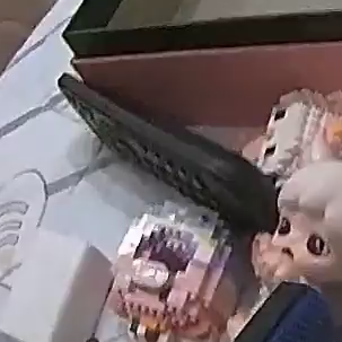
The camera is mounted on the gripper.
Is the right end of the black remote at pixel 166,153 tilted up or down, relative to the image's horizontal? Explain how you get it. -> Ends: right 281,214; left 55,88
Result: down
